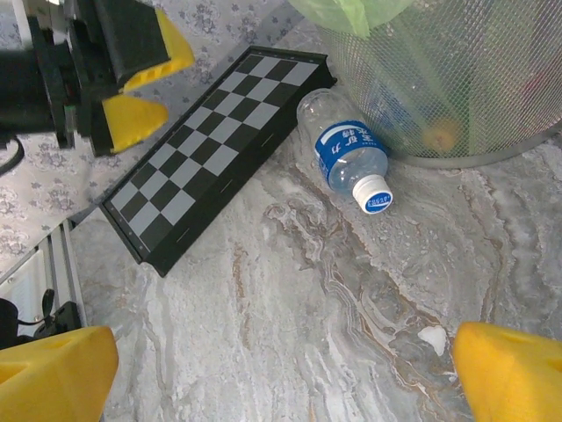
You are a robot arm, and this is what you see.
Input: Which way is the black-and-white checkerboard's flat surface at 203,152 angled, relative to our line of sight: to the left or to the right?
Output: Left
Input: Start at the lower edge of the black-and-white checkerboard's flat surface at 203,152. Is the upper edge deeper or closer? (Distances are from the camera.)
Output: Deeper
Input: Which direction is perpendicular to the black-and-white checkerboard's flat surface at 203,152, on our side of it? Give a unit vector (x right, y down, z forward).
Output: x=-0.44, y=-0.52, z=-0.73
